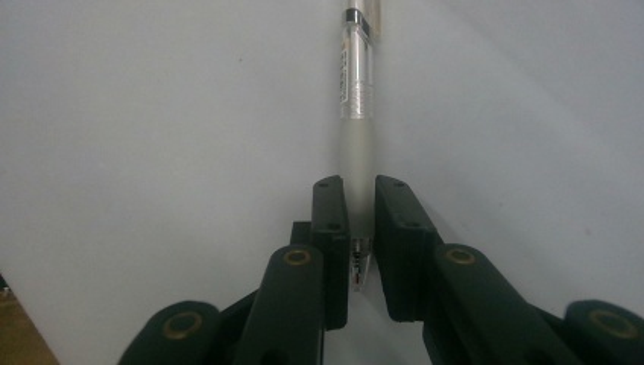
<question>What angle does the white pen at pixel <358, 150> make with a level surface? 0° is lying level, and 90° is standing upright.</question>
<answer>2 degrees</answer>
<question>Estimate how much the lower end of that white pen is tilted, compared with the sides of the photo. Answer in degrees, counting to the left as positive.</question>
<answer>-1</answer>
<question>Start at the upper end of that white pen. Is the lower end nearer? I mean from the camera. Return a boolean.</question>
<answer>true</answer>
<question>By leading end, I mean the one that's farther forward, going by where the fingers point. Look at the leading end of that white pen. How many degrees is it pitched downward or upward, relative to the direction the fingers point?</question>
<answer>upward by 58 degrees</answer>
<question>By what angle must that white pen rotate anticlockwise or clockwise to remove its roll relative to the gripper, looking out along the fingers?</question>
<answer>0 degrees</answer>
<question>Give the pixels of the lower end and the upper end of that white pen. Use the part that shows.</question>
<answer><361, 289> and <354, 0></answer>
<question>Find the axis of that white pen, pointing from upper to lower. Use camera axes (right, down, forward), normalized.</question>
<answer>[-0.01, 0.97, -0.24]</answer>
